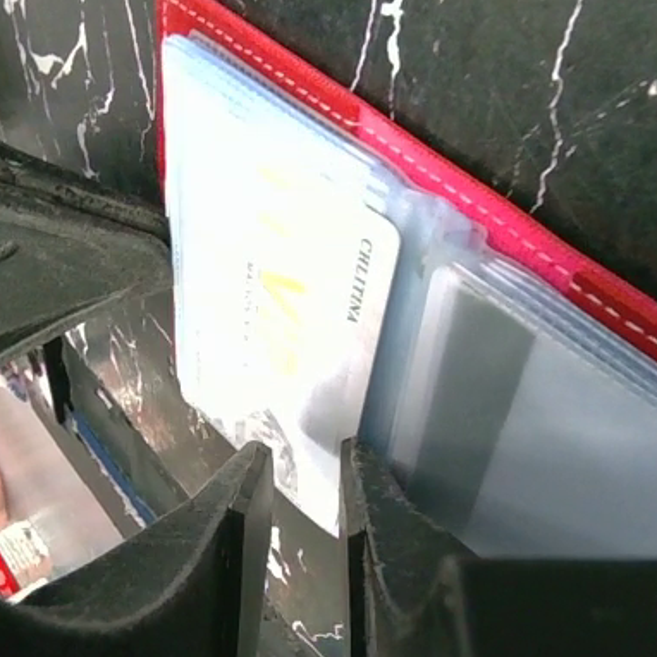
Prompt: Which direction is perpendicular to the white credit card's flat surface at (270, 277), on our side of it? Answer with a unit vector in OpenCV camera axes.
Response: (-0.76, 0.37, -0.54)

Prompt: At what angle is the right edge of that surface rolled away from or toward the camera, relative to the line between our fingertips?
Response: 49° toward the camera

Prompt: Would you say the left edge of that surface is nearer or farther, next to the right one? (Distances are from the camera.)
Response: Farther

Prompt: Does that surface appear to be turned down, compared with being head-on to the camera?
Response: Yes

